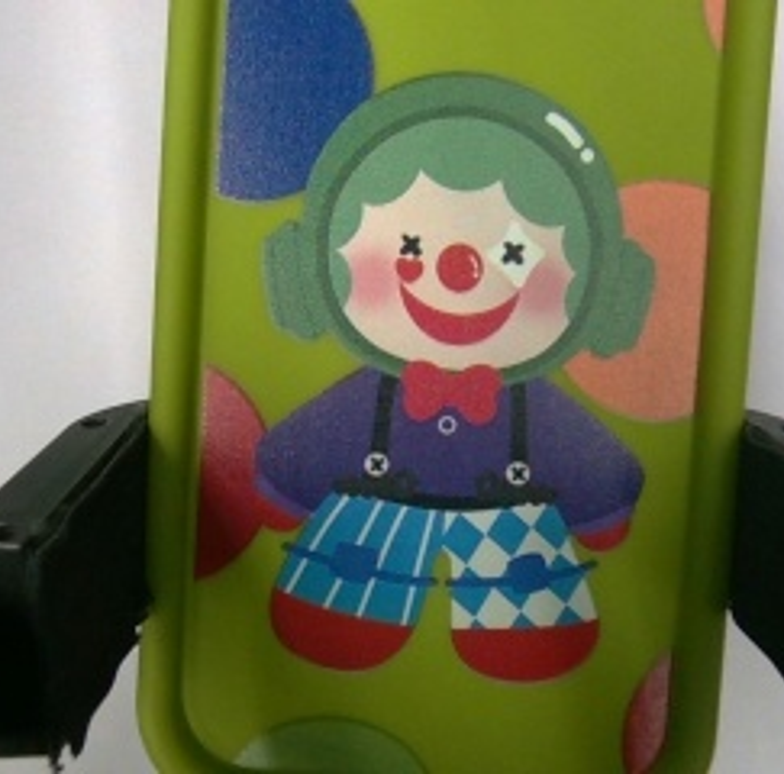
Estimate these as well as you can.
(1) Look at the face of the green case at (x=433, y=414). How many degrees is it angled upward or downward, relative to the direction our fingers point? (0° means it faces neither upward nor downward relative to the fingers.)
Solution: 16 degrees up
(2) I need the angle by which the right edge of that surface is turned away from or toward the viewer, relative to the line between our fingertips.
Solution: 2 degrees toward
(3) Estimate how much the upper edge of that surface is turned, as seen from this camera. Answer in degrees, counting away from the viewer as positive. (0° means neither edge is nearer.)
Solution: -5
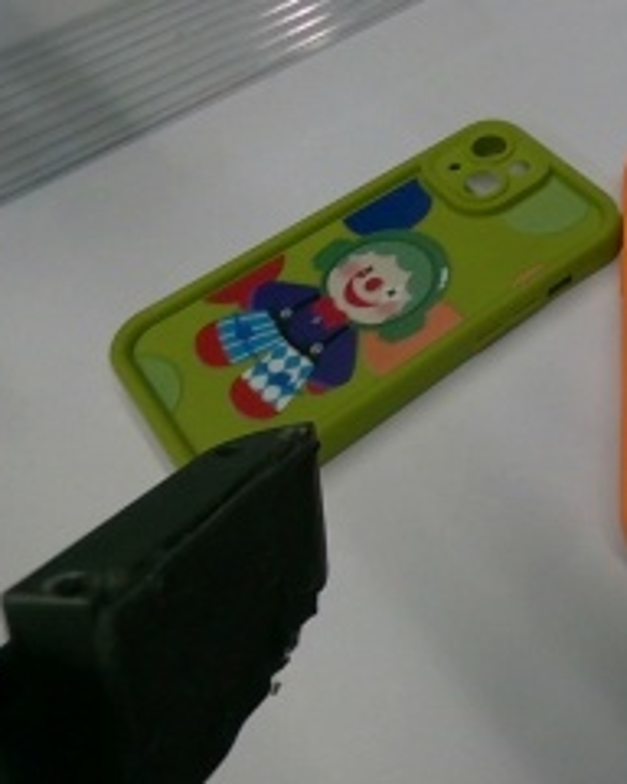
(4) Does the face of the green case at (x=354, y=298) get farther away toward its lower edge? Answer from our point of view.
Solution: Nope
